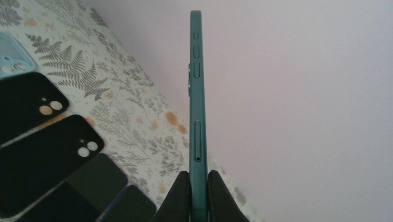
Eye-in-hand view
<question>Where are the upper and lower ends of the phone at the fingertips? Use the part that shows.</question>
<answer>(195,10) and (199,221)</answer>
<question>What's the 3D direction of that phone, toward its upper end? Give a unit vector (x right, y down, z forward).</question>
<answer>x=-0.02, y=-0.87, z=0.49</answer>
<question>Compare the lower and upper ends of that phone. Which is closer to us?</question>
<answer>Lower</answer>
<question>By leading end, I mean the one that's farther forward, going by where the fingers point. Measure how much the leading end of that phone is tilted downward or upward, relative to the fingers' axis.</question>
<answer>Up by 36 deg</answer>
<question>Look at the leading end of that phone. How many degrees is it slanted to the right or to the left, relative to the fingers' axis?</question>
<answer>Left by 2 deg</answer>
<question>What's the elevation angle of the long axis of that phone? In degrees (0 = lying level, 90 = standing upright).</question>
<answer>8 deg</answer>
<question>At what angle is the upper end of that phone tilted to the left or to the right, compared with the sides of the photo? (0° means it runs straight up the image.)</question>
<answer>Left by 1 deg</answer>
